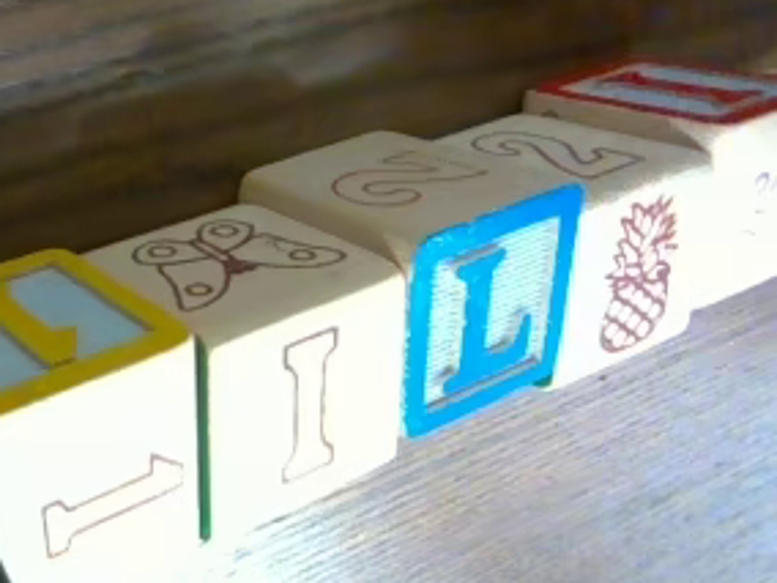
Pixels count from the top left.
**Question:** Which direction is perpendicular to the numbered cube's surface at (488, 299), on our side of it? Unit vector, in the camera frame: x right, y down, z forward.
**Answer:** (0.74, 0.34, -0.58)

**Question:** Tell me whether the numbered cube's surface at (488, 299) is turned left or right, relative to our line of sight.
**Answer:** right

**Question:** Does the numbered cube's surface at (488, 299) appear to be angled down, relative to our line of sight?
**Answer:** yes

